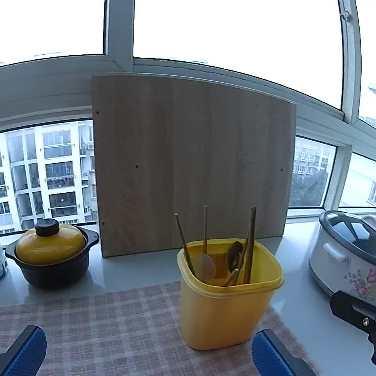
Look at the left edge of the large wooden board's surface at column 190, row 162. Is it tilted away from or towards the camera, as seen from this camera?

towards

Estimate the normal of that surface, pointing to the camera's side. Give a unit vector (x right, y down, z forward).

(0.40, 0.19, -0.90)

